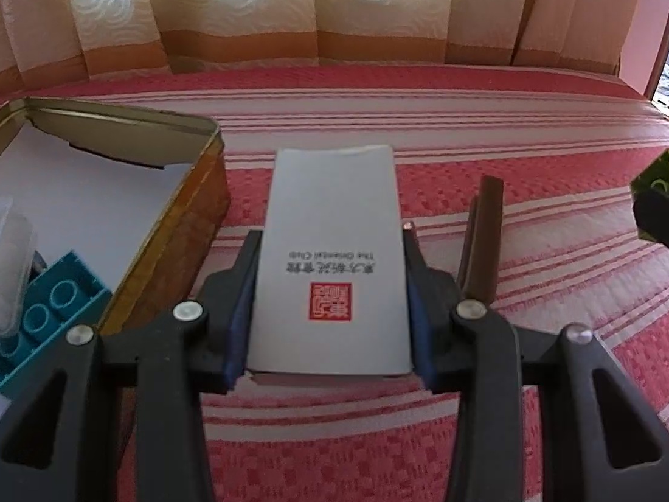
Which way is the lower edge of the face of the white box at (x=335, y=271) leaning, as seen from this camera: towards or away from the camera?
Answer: towards the camera
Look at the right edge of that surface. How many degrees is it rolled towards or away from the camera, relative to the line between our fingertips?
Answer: 3 deg towards the camera
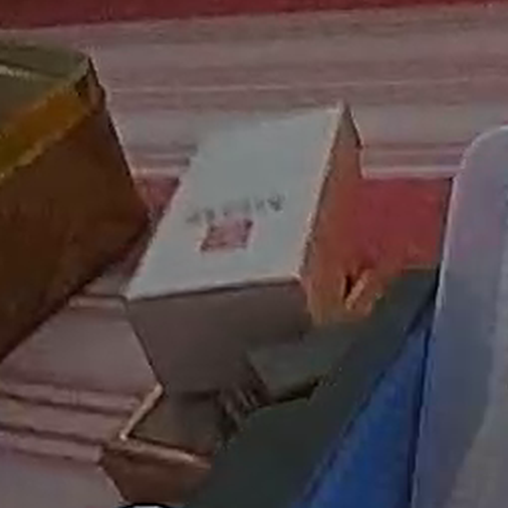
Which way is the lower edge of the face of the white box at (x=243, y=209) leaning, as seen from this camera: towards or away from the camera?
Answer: towards the camera
